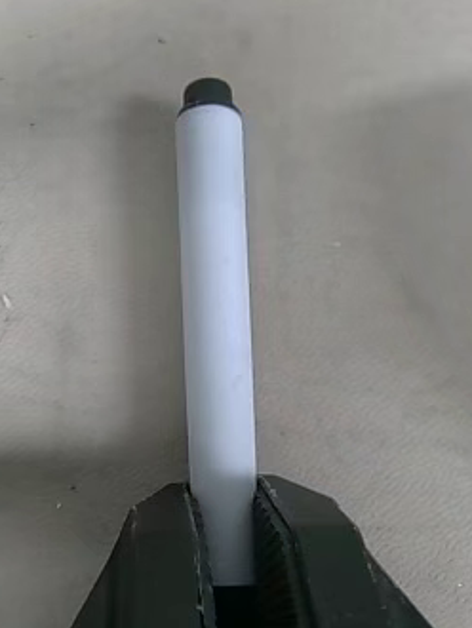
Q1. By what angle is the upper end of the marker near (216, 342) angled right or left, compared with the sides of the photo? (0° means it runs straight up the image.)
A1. 3 degrees left

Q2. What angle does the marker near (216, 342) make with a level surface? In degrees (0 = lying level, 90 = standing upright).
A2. 2 degrees

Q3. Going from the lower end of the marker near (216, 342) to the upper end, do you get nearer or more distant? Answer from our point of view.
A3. More distant

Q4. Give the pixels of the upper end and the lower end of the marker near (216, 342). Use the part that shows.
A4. (202, 80) and (229, 585)

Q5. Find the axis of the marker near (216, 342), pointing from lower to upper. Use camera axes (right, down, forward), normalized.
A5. [-0.06, -0.91, 0.40]

